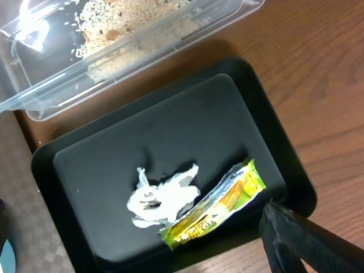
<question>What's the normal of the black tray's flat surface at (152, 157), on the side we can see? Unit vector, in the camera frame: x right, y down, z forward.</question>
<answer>[0.06, -0.01, -1.00]</answer>
